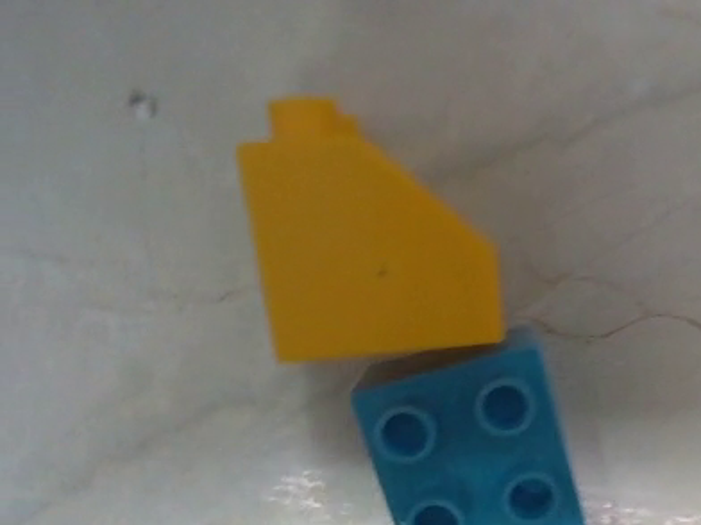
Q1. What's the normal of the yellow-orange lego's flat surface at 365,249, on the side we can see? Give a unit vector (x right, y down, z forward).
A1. x=-0.19, y=0.09, z=-0.98

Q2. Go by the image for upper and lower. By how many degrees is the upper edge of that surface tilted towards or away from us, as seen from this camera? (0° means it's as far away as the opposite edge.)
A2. 4° towards us

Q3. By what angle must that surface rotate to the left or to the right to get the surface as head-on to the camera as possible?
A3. turn it 10° to the right

